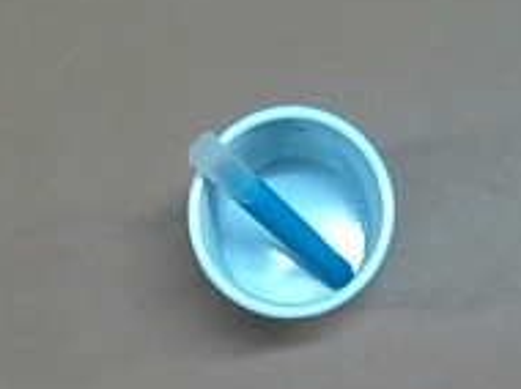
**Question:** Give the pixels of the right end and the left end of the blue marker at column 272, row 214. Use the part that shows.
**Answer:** column 346, row 284 and column 195, row 142

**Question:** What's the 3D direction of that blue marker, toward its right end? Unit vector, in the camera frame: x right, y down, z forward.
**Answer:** (0.53, 0.48, 0.69)

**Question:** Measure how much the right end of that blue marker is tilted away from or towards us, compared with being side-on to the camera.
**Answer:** away by 46°

